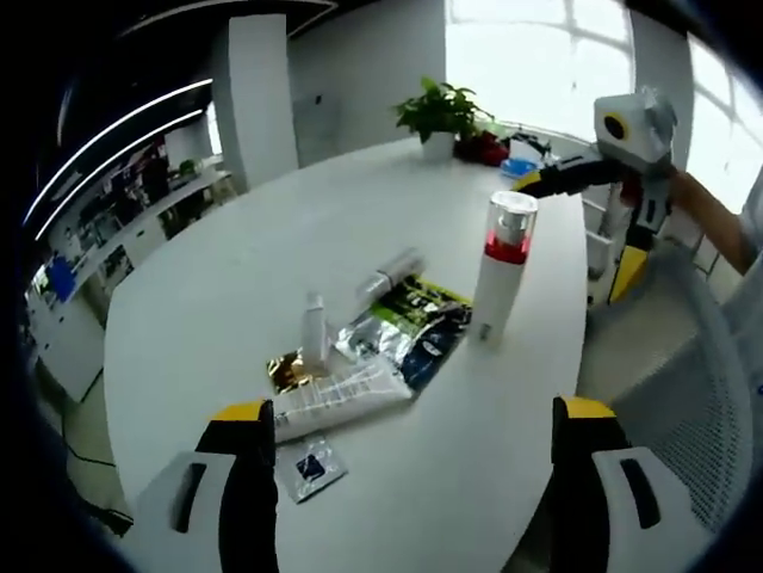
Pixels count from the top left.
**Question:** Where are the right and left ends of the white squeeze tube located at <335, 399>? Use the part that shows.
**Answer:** <402, 370> and <268, 424>

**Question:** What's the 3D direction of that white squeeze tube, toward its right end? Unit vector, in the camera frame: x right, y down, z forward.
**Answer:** x=0.90, y=-0.30, z=0.32

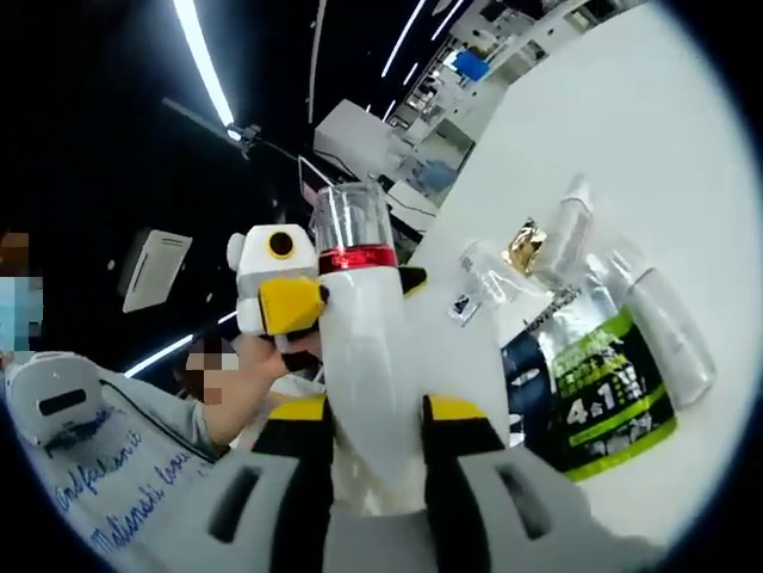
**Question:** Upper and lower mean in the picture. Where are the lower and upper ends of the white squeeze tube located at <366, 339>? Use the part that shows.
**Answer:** <390, 491> and <347, 184>

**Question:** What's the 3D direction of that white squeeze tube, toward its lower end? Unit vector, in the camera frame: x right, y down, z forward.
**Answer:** x=0.14, y=0.96, z=-0.24

